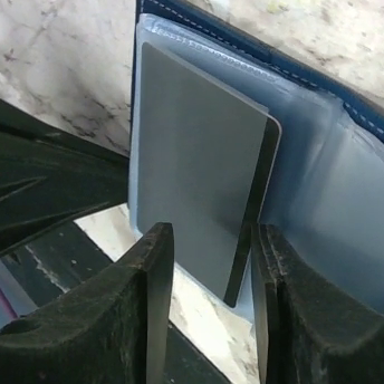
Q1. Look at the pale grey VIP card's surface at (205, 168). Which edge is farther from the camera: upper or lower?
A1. lower

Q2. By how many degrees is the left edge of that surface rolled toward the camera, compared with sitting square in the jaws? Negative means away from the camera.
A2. -40

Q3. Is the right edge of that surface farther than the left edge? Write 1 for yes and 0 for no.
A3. 0

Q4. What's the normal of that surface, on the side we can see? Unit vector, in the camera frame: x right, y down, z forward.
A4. [-0.69, 0.41, -0.60]

